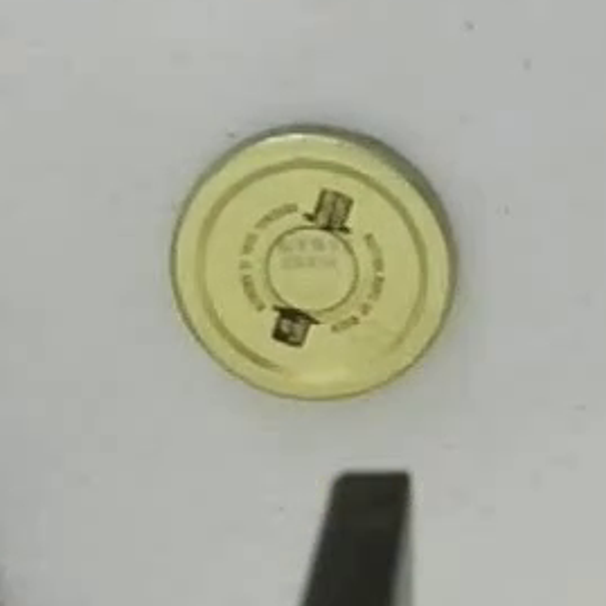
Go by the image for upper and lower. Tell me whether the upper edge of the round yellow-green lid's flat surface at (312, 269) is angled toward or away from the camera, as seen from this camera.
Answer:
Toward the camera
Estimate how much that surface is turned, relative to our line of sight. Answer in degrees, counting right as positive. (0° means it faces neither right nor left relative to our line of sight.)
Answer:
-9
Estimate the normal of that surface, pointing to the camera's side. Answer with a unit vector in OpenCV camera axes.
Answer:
(-0.15, 0.32, -0.94)
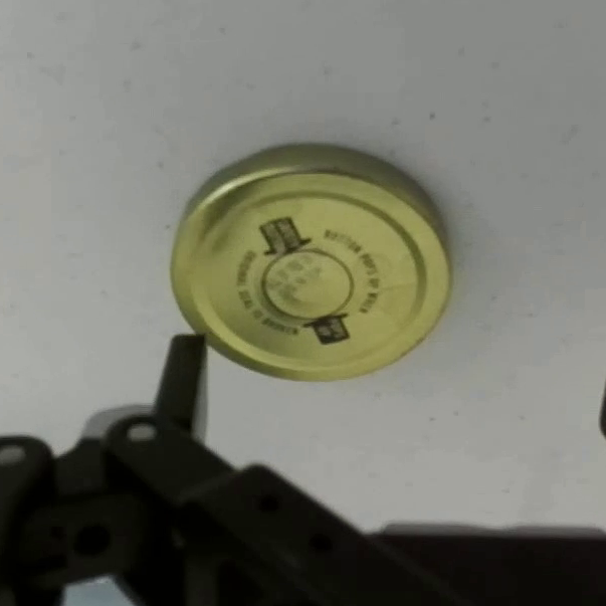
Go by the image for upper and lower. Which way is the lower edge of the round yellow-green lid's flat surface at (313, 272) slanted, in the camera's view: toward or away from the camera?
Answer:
Away from the camera
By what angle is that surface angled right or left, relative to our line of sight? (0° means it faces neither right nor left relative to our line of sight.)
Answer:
Left by 3 deg
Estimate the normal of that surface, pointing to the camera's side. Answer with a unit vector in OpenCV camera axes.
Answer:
(-0.05, 0.65, -0.76)
